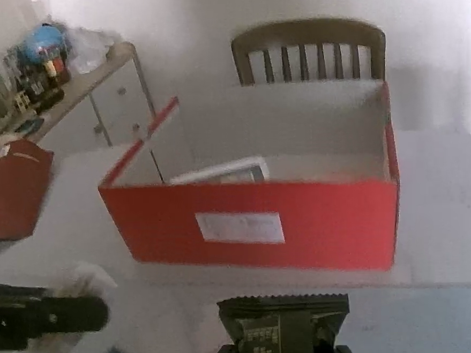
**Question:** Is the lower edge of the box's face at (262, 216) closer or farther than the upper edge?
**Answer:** Farther.

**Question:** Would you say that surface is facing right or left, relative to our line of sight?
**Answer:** Left.

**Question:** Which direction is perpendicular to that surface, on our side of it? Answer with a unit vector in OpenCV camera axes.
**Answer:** [-0.25, 0.62, -0.74]

